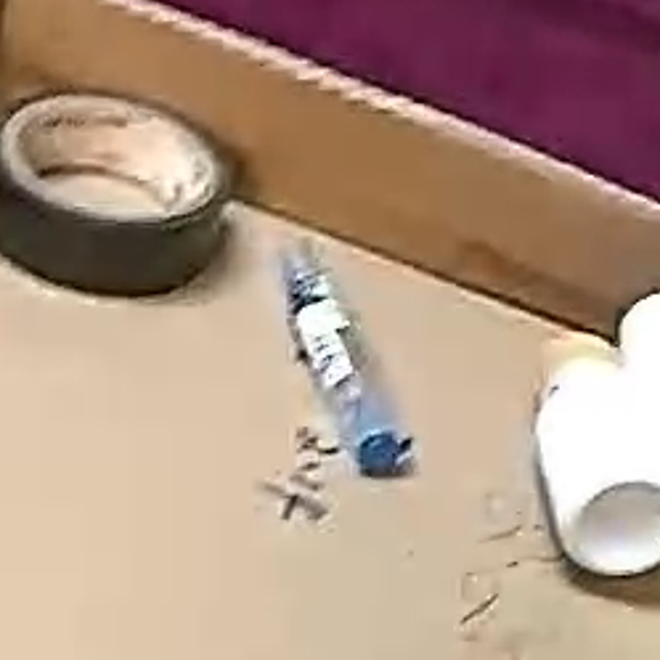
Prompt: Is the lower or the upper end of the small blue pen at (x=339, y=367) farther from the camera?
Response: upper

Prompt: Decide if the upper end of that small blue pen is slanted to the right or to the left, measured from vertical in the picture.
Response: left

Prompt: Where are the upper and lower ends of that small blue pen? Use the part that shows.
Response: (x=289, y=249) and (x=391, y=484)

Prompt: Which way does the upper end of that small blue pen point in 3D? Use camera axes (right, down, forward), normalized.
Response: (-0.31, -0.69, 0.65)

